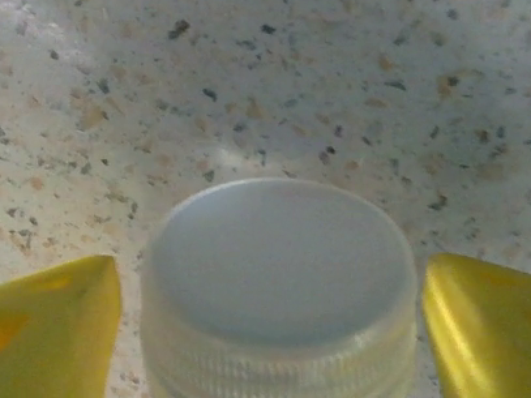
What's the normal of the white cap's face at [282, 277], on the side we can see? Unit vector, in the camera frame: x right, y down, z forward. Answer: x=0.02, y=-0.70, z=-0.72
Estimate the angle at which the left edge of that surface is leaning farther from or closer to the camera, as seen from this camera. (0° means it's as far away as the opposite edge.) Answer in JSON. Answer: {"direction": "closer", "degrees": 3}
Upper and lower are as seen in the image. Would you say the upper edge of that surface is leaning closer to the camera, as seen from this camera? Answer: no
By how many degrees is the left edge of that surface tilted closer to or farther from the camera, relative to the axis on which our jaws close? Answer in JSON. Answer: {"direction": "closer", "degrees": 2}
